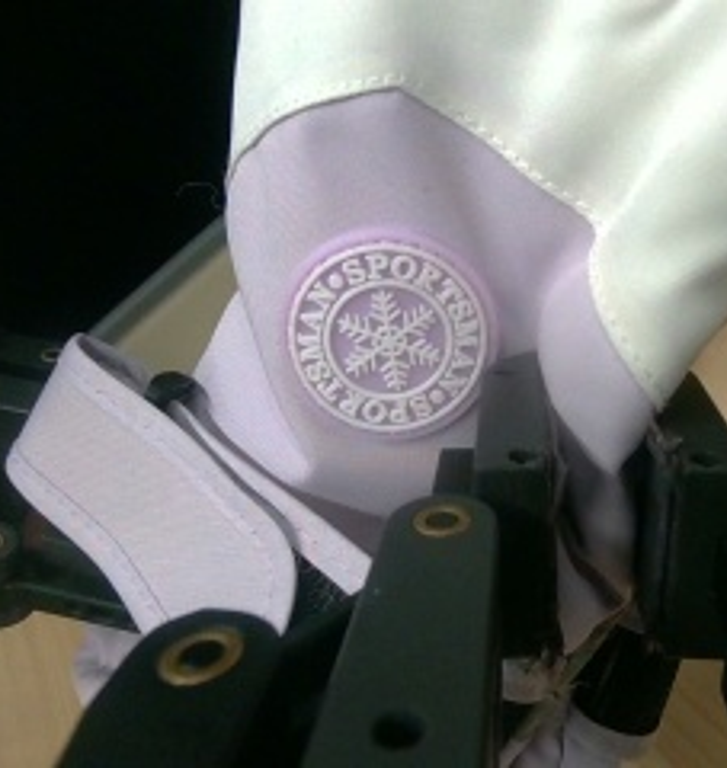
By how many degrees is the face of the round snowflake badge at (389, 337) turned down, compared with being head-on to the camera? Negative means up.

13

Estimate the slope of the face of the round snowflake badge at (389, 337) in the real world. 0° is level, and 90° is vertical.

55 deg

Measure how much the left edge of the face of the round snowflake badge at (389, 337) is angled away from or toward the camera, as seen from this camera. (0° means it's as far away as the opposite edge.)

away by 12 deg

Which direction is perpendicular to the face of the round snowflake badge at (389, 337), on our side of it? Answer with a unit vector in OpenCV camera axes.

x=-0.23, y=0.28, z=-0.93

